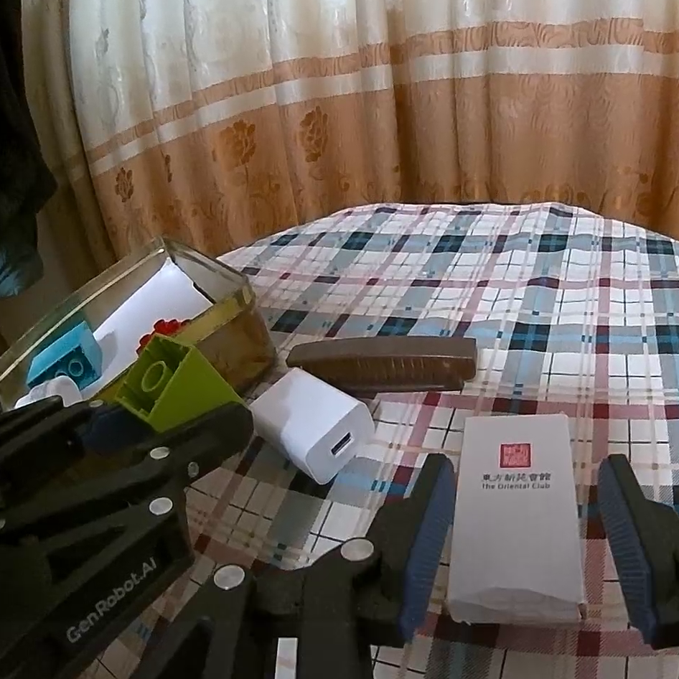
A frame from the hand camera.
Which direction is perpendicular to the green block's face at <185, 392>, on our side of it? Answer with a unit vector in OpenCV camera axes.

x=0.77, y=0.09, z=-0.64

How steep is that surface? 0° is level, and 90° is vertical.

88°

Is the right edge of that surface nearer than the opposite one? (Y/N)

N

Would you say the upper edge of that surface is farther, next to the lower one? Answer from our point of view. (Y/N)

N

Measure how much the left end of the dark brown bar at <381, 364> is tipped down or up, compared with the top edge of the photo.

up by 1°

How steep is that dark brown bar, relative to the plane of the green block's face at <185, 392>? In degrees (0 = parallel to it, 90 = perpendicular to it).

70°

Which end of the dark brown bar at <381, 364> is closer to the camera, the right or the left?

right

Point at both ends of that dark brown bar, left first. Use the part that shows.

<286, 362> and <476, 366>

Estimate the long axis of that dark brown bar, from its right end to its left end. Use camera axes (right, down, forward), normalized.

x=-0.94, y=-0.01, z=0.34

